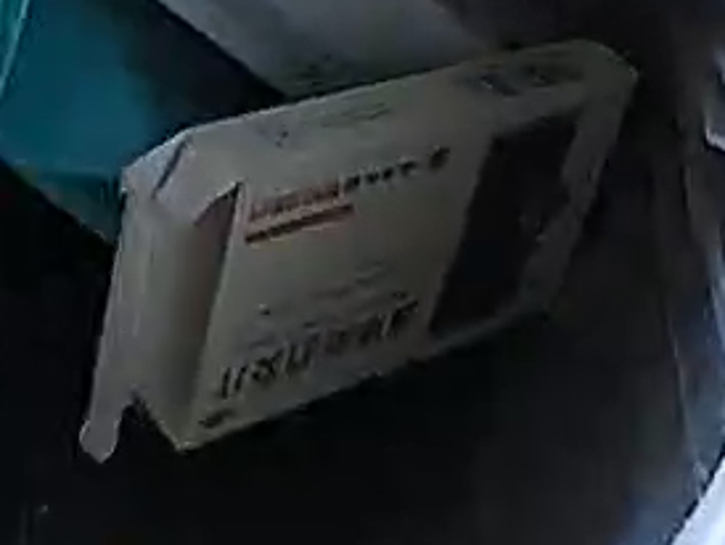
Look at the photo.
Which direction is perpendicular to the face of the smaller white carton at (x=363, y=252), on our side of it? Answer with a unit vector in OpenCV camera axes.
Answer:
x=0.60, y=0.56, z=-0.57
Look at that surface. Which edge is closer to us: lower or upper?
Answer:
Upper
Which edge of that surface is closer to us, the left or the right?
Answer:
Left
